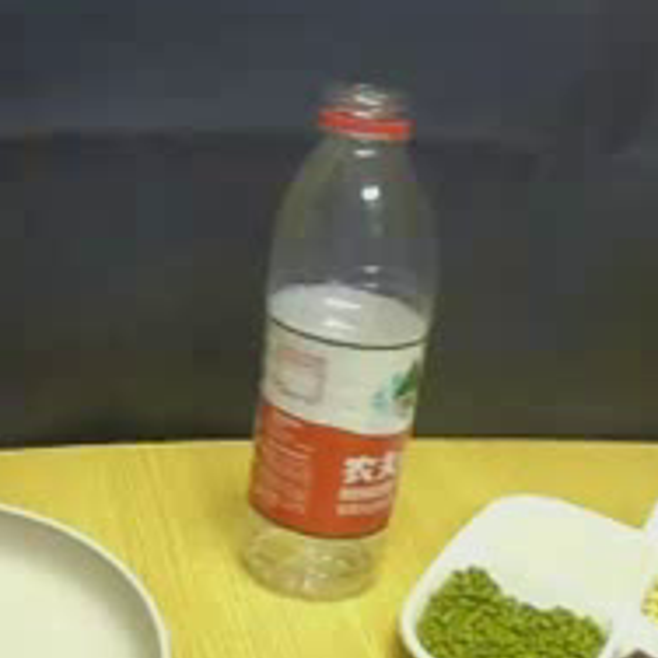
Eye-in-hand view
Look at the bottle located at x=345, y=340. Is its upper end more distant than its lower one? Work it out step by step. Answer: Ends: upper x=371, y=85; lower x=297, y=596
Axis, lower to upper (right, down, forward): [0.15, -0.97, -0.21]
Result: no
